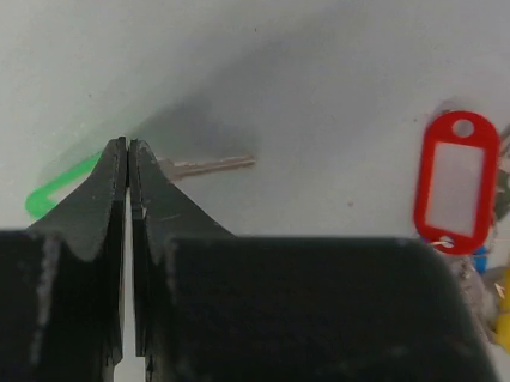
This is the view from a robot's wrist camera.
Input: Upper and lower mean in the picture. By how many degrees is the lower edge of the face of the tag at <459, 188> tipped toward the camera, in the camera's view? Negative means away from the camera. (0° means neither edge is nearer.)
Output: -4
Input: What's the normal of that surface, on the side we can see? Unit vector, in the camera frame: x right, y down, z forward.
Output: x=-0.39, y=0.08, z=-0.92
